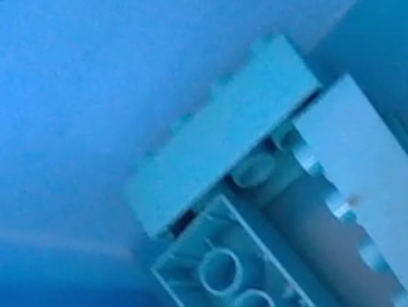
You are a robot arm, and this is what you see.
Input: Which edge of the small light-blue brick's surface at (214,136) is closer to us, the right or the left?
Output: The right edge.
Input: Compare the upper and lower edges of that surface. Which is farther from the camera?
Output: The upper edge.
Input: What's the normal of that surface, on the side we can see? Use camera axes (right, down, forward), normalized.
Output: (-0.53, -0.21, -0.82)
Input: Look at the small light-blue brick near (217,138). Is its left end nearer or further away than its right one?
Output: Further away.
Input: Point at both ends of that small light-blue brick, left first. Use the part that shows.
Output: (135,221) and (300,55)
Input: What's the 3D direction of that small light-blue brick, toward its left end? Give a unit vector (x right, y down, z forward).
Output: (-0.68, 0.68, 0.27)
